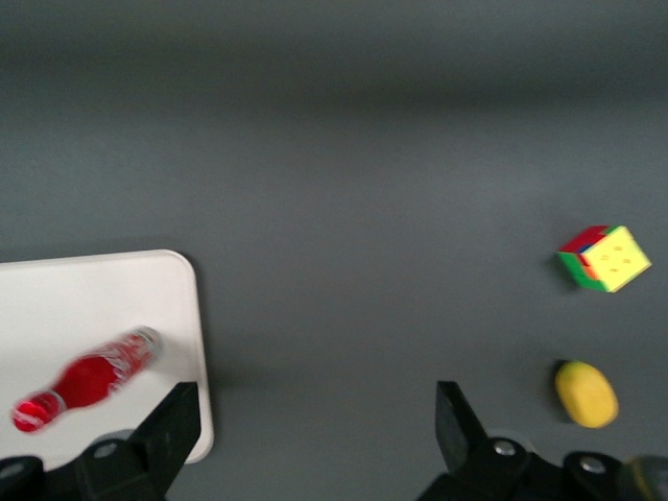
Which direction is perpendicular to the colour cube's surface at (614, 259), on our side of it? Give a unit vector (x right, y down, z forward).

x=-0.01, y=0.06, z=-1.00

